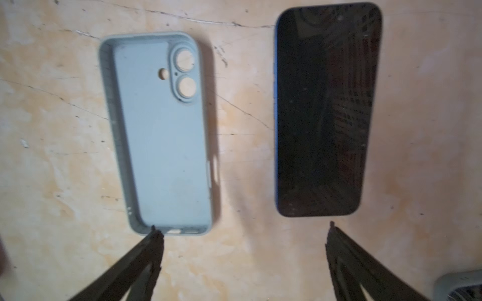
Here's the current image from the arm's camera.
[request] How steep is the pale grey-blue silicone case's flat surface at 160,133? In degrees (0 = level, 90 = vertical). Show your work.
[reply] Normal (right, down, forward): (-0.04, 0.24, -0.97)
Up: (-0.03, 0.23, -0.97)
Result: 0°
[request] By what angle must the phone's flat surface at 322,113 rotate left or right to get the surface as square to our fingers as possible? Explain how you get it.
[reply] Normal (right, down, forward): (-0.05, 0.25, -0.97)
Fingers: (0.01, -0.47, 0.88)
Result: Turn it 2° right
